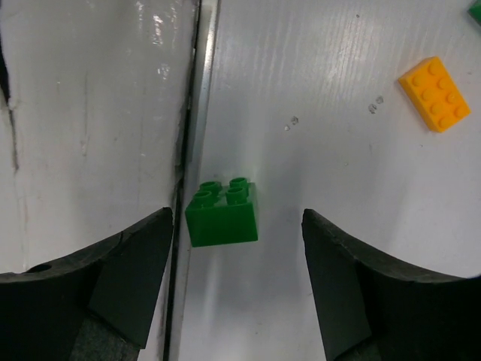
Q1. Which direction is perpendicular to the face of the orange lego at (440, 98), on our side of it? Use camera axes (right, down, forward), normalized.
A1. [-0.09, 0.33, -0.94]

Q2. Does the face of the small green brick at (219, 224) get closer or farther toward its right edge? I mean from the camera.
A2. closer

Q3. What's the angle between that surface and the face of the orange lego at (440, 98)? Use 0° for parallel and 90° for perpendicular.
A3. 1 degree

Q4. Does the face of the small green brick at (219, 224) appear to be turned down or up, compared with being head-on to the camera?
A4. down

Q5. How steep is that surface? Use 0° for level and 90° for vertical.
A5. 3 degrees

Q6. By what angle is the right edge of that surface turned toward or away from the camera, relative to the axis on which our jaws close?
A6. toward the camera by 4 degrees

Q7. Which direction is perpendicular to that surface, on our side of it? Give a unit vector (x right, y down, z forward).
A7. [-0.10, 0.32, -0.94]

